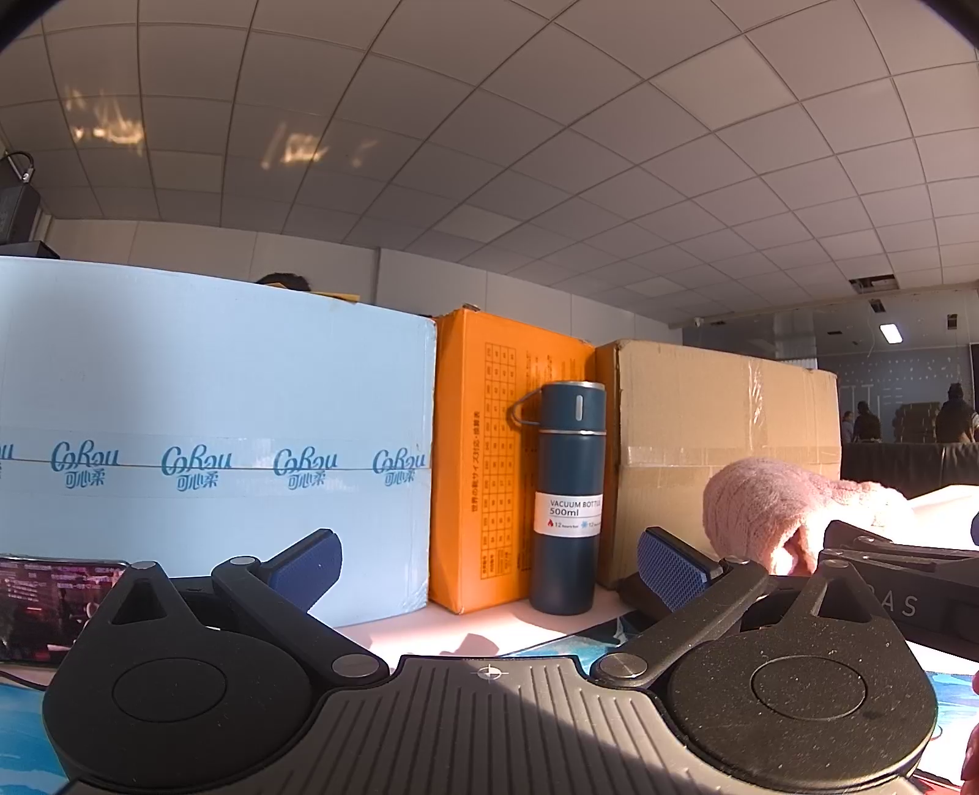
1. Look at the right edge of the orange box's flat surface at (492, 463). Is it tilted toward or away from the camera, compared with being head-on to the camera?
Away.
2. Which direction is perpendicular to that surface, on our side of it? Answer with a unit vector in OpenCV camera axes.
(0.63, -0.08, -0.77)
